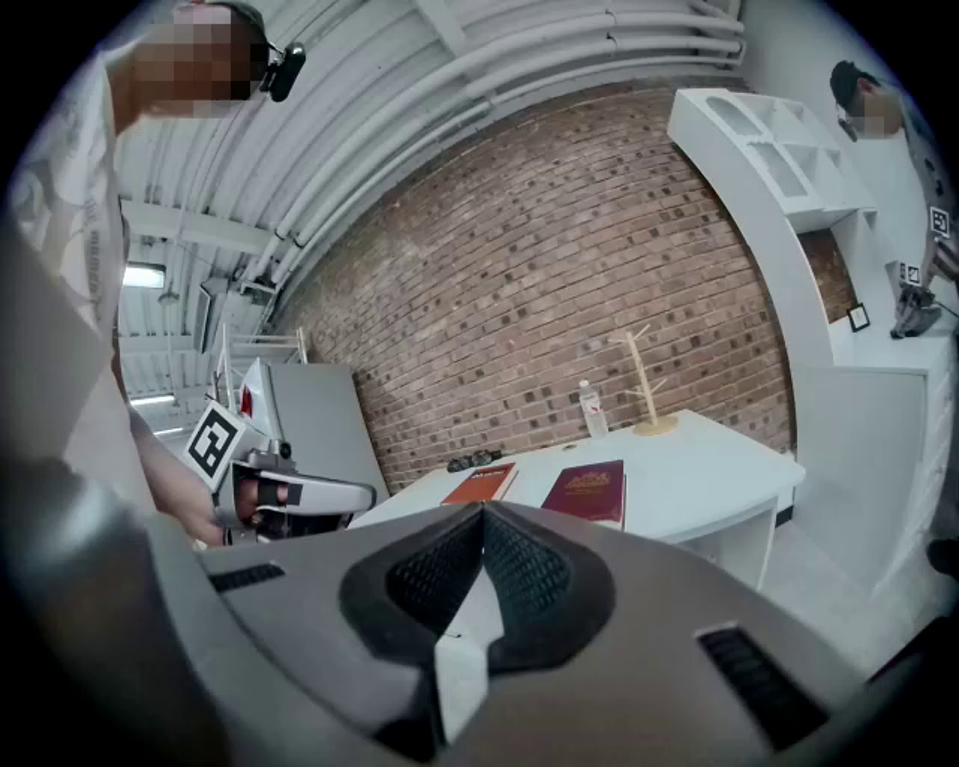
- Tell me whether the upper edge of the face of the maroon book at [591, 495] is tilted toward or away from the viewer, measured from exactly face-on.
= Away
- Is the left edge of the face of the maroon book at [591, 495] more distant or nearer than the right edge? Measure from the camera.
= More distant
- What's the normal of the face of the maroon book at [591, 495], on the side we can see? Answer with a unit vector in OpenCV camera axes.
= [-0.32, -0.95, 0.07]
